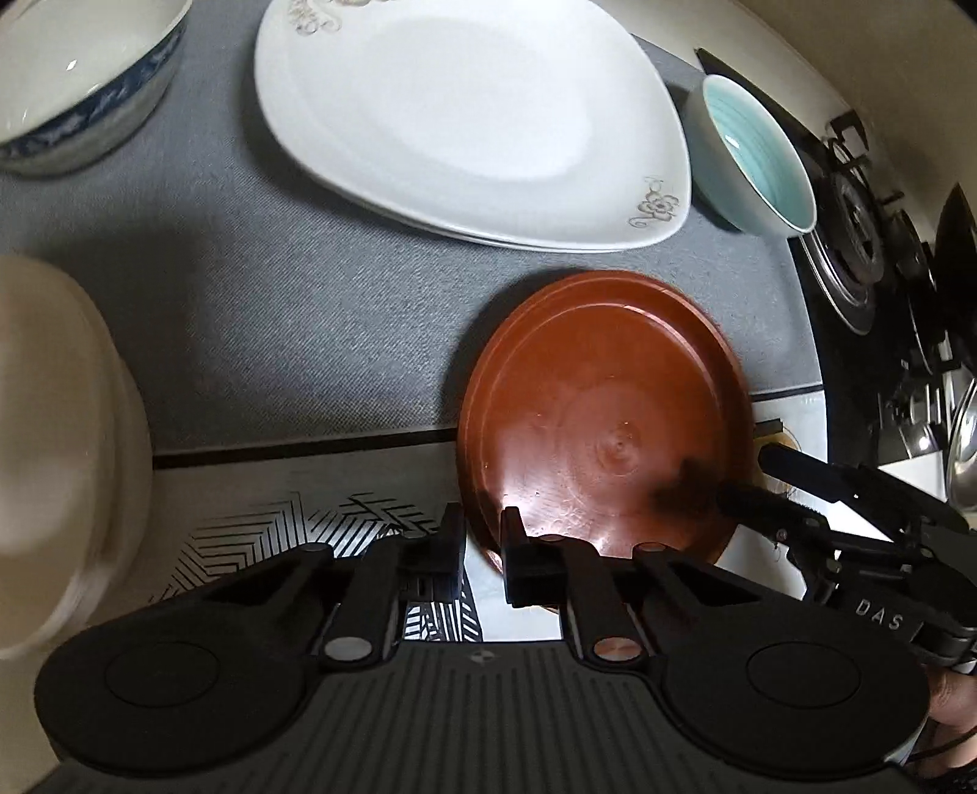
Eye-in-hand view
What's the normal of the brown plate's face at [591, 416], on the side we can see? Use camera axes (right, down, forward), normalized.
(0.37, -0.05, -0.93)
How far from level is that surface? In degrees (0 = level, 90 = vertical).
3°
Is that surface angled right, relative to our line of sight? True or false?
true
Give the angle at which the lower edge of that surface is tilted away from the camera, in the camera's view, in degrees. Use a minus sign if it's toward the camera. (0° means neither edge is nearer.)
-1
